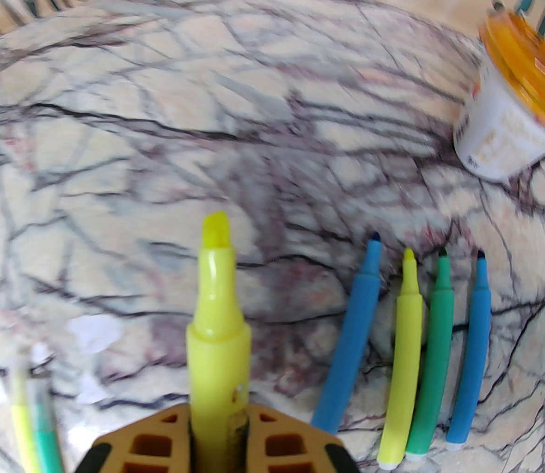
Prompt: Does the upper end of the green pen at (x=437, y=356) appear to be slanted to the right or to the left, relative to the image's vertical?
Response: right

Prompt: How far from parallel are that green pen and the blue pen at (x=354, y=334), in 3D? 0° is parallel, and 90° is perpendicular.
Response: 8 degrees

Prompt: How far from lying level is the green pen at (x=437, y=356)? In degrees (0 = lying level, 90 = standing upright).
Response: 2 degrees

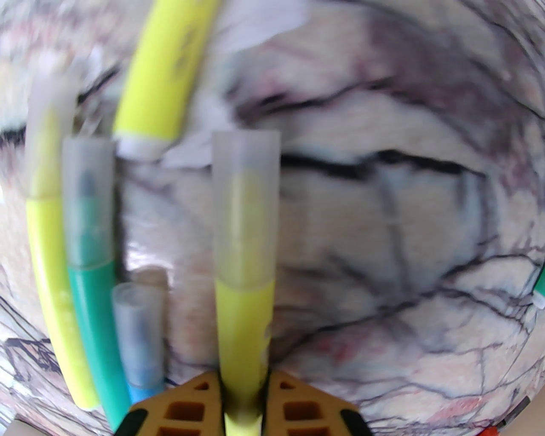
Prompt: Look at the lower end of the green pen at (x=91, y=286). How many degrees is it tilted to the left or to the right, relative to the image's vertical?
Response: 6 degrees right

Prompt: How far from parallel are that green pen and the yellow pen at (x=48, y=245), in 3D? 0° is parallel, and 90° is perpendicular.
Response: 1 degree

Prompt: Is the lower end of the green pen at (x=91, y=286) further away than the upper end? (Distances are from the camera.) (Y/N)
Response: Y

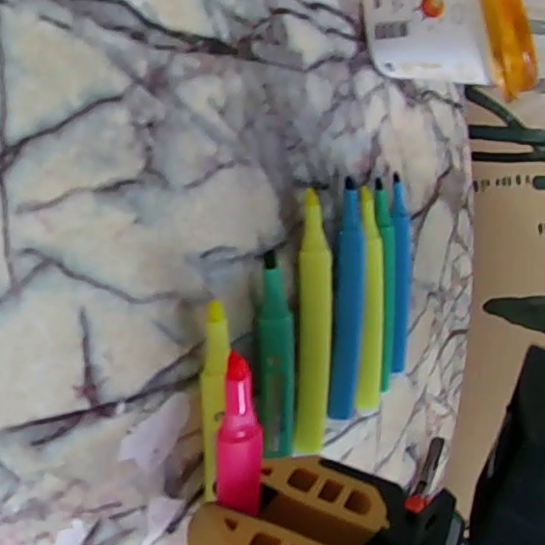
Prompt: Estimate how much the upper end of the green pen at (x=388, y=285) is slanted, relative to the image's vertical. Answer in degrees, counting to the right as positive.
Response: -1

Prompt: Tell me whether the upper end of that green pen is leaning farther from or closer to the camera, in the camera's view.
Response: closer

